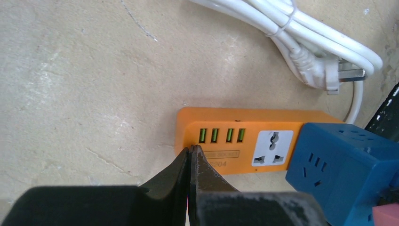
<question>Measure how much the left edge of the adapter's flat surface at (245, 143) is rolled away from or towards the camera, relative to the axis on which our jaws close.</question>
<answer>Towards the camera by 13 degrees</answer>
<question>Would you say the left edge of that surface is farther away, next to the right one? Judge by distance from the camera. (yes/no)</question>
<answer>No</answer>
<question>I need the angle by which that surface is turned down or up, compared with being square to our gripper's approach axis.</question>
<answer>Up by 28 degrees</answer>
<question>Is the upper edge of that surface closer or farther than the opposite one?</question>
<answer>Closer</answer>
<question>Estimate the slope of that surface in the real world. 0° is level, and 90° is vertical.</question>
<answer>1 degree</answer>
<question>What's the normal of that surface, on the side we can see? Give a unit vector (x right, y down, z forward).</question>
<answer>x=0.23, y=0.32, z=-0.92</answer>
